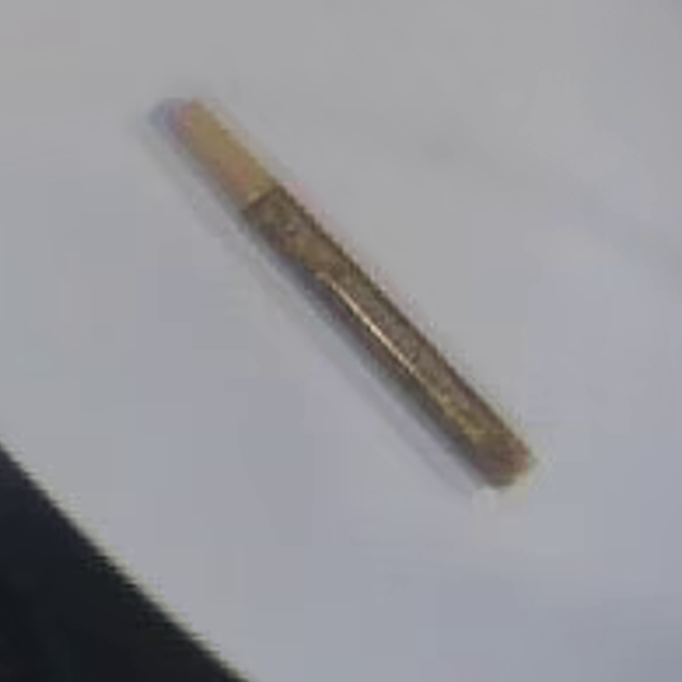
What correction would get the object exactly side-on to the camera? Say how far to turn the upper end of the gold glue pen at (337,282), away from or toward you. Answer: Turn it 5° away from me.
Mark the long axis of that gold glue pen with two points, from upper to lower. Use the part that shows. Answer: (172,104) and (518,477)
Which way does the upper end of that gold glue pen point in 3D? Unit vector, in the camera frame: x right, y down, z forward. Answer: x=-0.64, y=-0.76, z=-0.11
